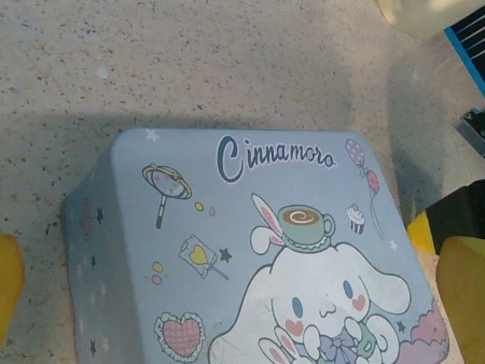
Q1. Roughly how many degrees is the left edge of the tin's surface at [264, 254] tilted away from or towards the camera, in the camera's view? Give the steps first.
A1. Normal (right, down, forward): (0.59, -0.33, -0.74)
Result: 40 deg towards.

